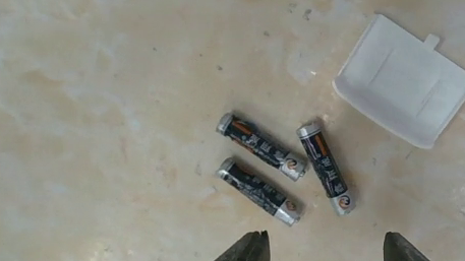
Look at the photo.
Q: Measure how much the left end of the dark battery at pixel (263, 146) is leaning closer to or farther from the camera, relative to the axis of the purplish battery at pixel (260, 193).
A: 1 deg farther from the camera
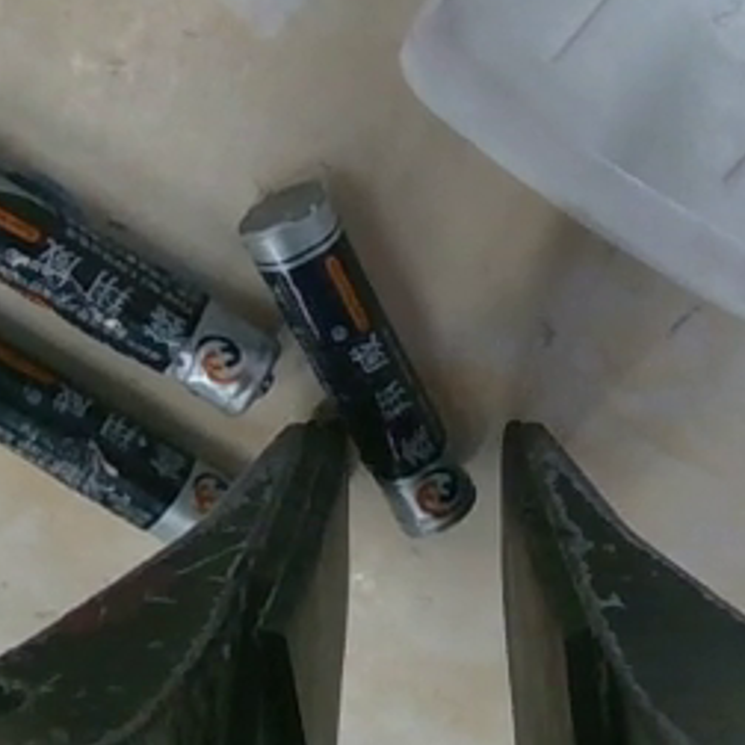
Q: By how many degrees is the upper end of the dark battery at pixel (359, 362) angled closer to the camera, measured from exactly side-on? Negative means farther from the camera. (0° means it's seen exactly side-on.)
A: 29
